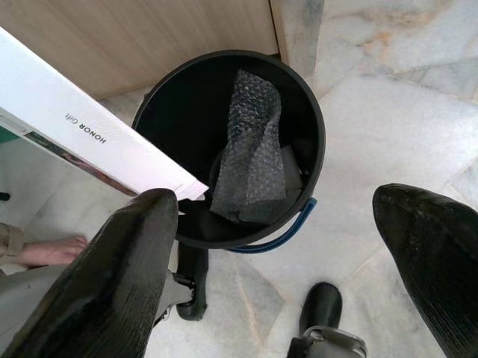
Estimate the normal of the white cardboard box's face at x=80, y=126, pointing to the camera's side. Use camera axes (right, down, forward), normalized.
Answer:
(0.22, 0.63, -0.74)
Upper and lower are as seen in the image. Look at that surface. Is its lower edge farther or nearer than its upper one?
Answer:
farther
